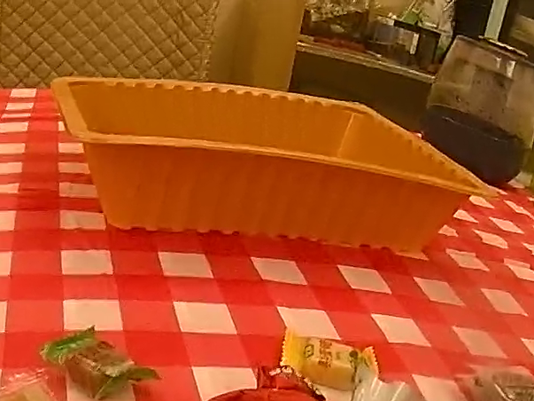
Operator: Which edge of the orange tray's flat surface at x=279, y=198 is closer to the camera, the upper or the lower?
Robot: upper
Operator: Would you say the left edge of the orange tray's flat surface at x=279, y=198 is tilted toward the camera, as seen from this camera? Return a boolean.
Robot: true
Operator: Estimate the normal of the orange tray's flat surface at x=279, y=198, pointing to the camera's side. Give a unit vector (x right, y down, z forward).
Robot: x=0.22, y=0.64, z=-0.73
